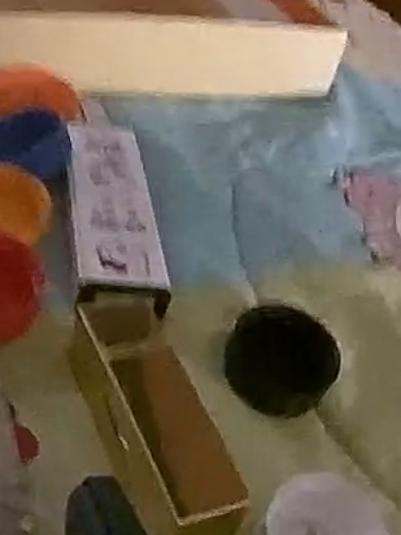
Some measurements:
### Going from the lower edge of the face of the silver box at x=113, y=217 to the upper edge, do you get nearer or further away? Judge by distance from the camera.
Further away

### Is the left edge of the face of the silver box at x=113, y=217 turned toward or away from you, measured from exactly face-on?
Toward

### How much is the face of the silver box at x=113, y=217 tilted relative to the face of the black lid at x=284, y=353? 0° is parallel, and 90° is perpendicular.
11 deg

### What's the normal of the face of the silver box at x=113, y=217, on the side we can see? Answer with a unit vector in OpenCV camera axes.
(0.30, -0.73, -0.61)

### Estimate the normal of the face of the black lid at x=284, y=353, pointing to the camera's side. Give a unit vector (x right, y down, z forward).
(0.26, -0.61, -0.75)

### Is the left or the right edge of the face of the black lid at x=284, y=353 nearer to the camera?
Left

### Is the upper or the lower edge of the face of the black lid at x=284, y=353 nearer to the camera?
Lower

